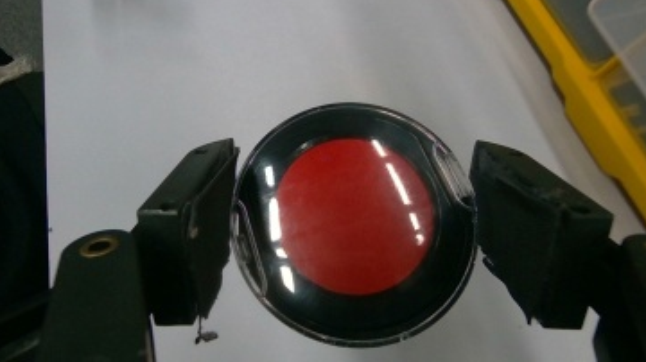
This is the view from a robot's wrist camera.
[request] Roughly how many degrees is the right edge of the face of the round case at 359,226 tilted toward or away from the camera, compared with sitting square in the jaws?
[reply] toward by 2°
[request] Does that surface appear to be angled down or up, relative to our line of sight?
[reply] up
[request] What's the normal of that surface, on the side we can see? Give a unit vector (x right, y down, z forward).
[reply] [0.00, -0.33, -0.94]
